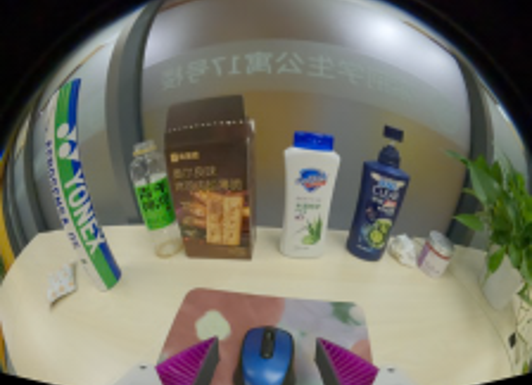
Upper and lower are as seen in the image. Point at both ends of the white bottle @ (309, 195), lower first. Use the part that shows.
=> (300, 257) and (315, 134)
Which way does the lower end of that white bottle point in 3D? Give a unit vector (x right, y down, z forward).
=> x=-0.02, y=0.94, z=0.35
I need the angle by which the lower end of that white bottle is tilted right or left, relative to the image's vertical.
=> 7° left.
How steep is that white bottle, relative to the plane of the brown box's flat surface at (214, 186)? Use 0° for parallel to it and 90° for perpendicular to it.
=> 1°.
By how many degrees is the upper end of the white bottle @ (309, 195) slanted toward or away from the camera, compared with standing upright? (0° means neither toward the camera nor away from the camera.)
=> 1° away.
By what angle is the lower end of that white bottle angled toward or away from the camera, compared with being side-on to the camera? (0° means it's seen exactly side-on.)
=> 22° away.
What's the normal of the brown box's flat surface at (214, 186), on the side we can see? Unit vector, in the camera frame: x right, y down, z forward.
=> x=-0.06, y=0.37, z=-0.93
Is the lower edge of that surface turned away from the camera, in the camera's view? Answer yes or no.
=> Yes.
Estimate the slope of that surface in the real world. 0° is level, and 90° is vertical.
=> 90°.
